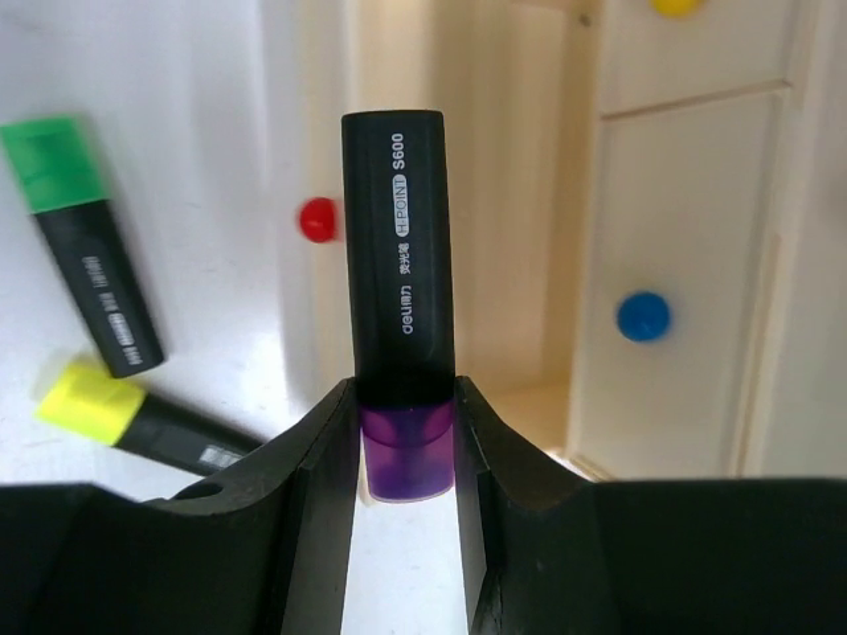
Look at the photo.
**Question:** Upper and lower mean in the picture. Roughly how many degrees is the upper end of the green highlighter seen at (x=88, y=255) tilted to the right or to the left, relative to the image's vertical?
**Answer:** 22 degrees left

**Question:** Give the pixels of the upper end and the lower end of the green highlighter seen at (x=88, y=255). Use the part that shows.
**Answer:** (x=33, y=119) and (x=136, y=373)

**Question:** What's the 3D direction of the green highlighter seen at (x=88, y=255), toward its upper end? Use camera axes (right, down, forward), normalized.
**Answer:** [-0.18, -0.93, -0.32]

